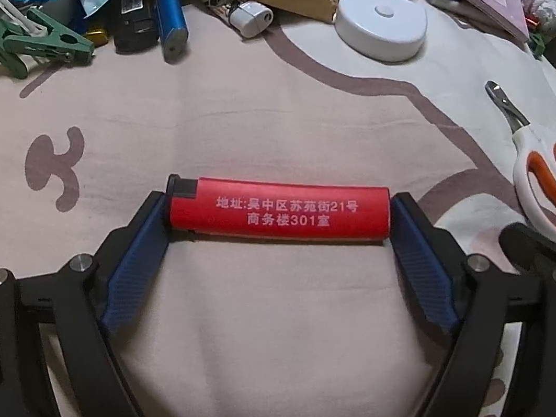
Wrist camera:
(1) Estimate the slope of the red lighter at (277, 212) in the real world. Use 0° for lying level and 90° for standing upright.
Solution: 2°
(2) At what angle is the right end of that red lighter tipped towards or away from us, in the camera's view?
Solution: 1° away from us
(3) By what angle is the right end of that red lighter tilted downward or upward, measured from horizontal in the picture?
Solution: 4° downward
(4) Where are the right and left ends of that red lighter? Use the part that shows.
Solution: (391, 216) and (165, 199)
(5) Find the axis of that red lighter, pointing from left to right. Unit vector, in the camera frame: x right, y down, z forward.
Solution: [1.00, 0.08, 0.01]
